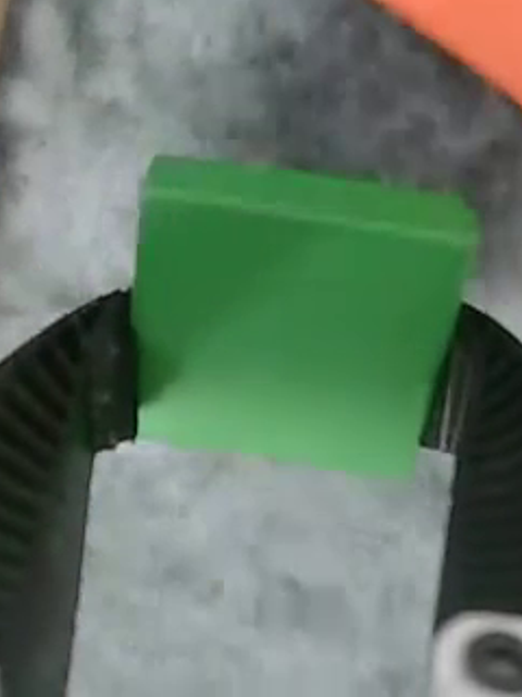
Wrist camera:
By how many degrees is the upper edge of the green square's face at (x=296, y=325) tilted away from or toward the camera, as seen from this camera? Toward by 35°.
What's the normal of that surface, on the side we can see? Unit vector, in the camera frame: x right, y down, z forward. x=-0.12, y=0.59, z=-0.80
